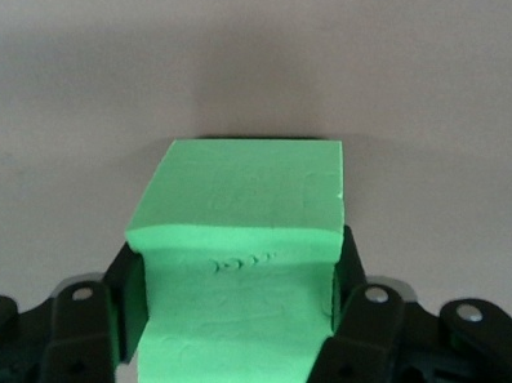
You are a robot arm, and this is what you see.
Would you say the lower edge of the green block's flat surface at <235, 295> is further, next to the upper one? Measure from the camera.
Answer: yes
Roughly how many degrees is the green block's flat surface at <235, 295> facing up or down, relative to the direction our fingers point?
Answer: down by 7°
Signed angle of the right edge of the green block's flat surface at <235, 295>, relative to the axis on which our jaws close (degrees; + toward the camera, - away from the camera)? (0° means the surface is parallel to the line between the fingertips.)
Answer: 5
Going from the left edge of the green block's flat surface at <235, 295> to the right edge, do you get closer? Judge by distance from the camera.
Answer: yes
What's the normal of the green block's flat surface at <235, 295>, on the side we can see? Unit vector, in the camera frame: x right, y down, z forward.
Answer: [-0.12, 0.42, -0.90]
